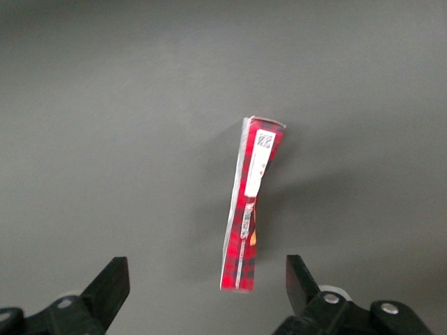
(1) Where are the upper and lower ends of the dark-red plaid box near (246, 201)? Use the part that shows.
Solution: (260, 117) and (231, 291)
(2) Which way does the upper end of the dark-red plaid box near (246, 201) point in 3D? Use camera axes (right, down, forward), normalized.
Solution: (0.14, -0.98, -0.16)
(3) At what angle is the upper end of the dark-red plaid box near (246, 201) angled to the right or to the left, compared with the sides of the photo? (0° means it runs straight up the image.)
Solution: 9 degrees to the right.
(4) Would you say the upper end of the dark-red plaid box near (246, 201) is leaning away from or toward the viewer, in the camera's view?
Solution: Toward the viewer.
